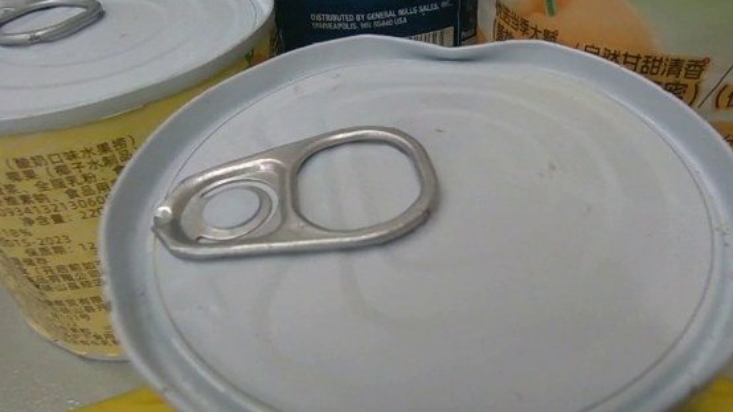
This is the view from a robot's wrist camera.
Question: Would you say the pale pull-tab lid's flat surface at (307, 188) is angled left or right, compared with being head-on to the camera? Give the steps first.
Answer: Normal (right, down, forward): x=-0.09, y=-0.73, z=-0.68
Result: left

